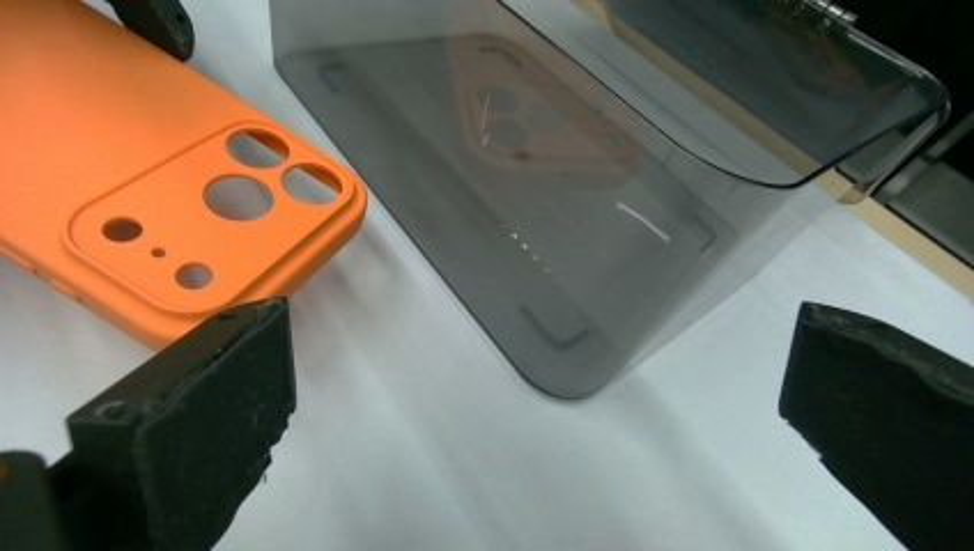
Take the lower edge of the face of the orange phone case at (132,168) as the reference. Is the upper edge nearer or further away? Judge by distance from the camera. Further away
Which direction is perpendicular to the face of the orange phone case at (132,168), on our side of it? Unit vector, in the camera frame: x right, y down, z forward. [0.30, -0.60, -0.74]
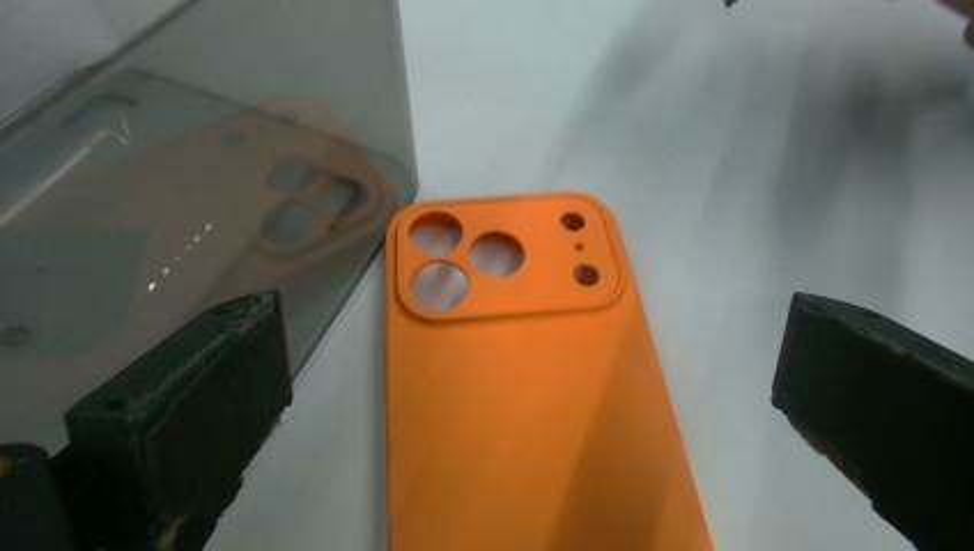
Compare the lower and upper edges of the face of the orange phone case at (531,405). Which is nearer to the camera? Lower
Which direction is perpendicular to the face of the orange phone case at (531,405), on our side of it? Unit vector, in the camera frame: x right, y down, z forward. [0.03, -0.49, -0.87]
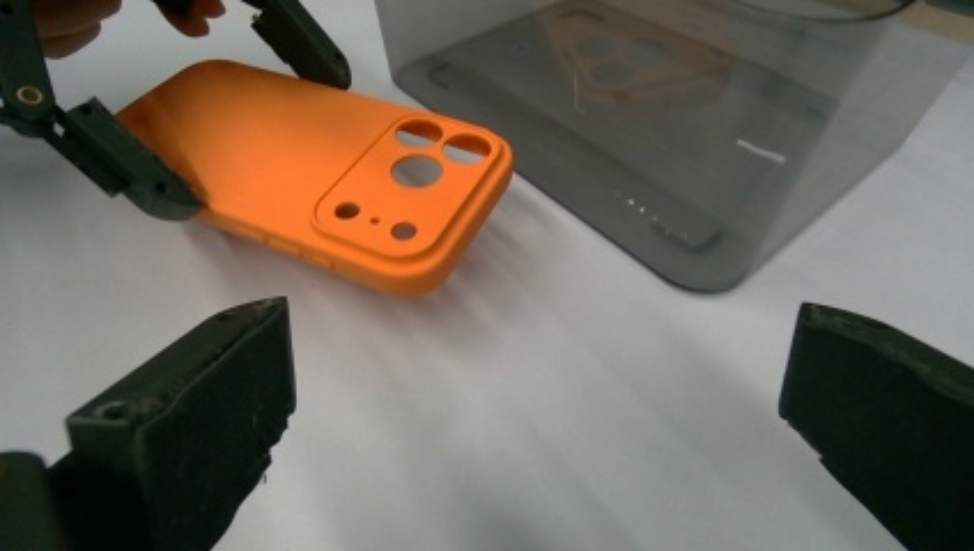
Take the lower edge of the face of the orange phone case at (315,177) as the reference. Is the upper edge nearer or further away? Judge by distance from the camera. Further away
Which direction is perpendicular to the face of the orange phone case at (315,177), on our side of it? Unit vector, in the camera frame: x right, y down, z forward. [-0.02, -0.60, -0.80]
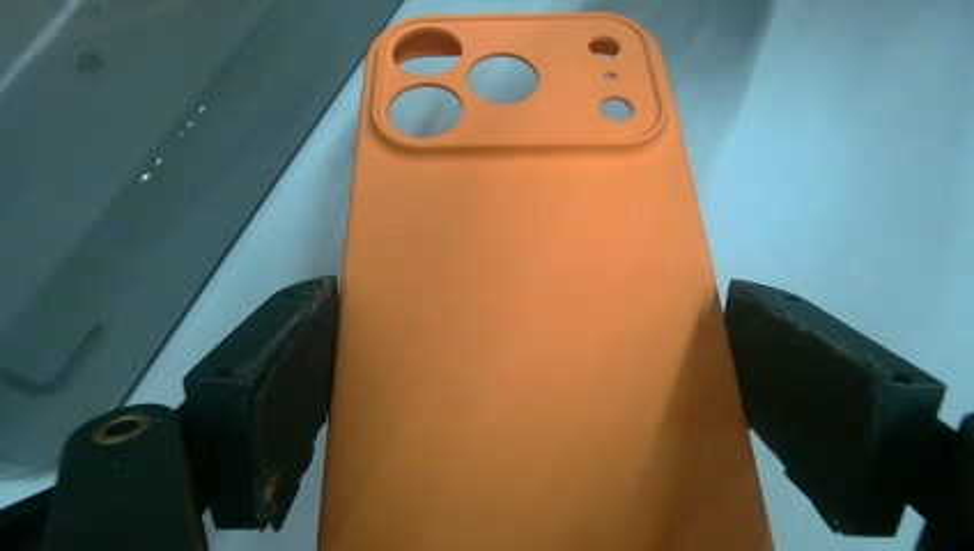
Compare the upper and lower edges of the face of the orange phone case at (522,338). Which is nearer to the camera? Lower
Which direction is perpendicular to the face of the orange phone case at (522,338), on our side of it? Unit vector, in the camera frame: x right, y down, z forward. [0.01, -0.38, -0.92]
